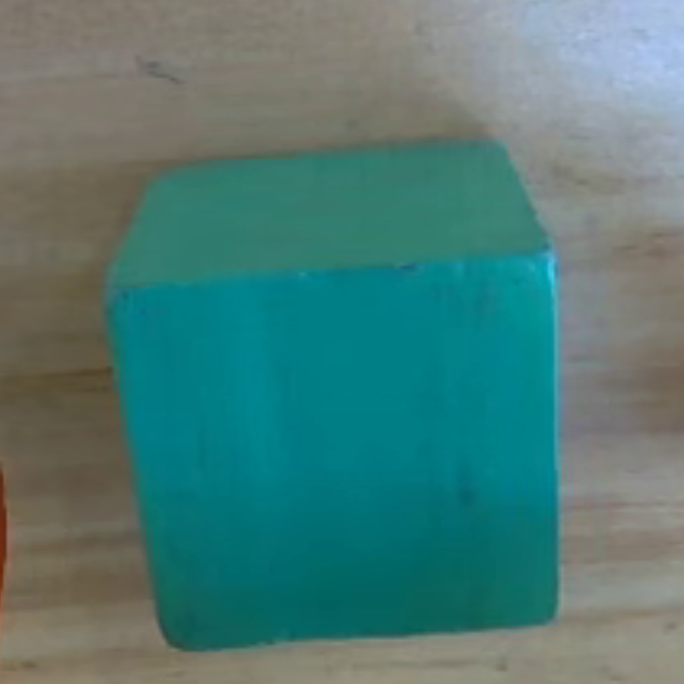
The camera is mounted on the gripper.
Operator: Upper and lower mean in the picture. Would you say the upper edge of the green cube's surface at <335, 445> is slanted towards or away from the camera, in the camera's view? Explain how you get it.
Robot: Normal (right, down, forward): [0.01, 0.36, -0.93]
Result: towards
